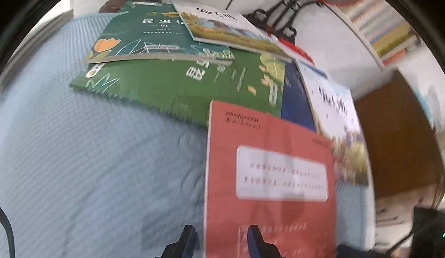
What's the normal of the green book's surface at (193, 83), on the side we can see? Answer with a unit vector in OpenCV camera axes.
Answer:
(0.35, -0.44, -0.83)
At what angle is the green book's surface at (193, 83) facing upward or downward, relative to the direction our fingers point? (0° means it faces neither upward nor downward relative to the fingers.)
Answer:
24 degrees upward
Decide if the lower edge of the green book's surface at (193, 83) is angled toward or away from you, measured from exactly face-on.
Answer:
toward me
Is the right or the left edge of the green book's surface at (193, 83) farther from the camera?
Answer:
the right edge
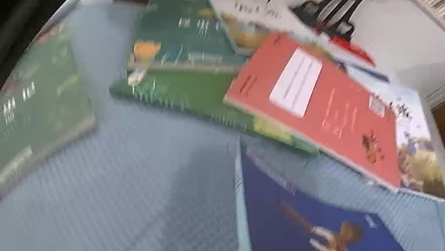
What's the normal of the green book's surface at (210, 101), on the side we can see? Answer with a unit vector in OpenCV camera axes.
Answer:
(0.24, -0.60, -0.76)
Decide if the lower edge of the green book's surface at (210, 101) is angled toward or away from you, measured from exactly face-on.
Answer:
toward me
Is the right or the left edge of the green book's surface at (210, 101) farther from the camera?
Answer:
the right edge
